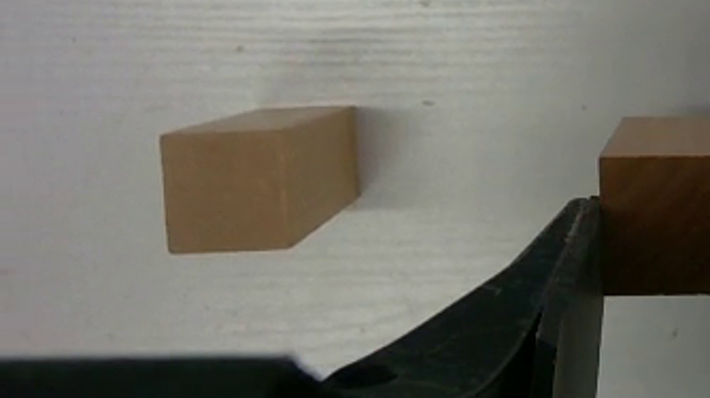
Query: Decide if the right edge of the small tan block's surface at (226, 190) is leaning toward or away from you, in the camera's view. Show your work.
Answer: Normal (right, down, forward): x=-0.24, y=0.19, z=-0.95
Result: toward me
